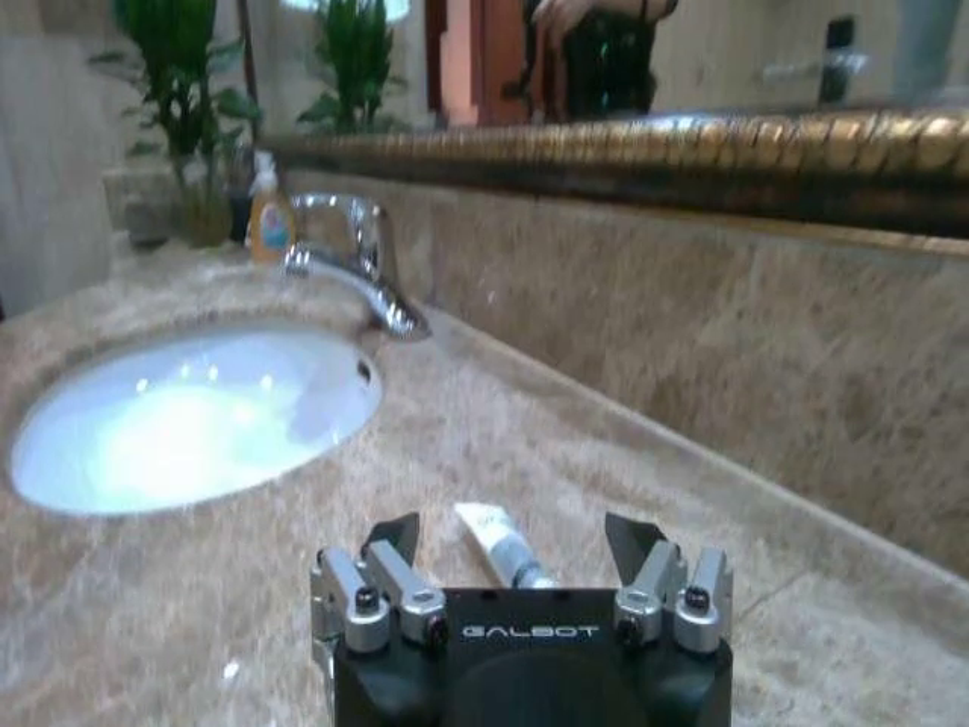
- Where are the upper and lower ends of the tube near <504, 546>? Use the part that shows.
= <461, 495> and <549, 599>
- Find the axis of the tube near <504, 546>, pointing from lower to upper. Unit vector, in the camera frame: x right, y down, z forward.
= x=-0.42, y=-0.15, z=0.90
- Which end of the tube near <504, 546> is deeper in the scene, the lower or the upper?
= the upper end
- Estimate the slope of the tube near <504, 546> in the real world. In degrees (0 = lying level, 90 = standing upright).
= 10 deg
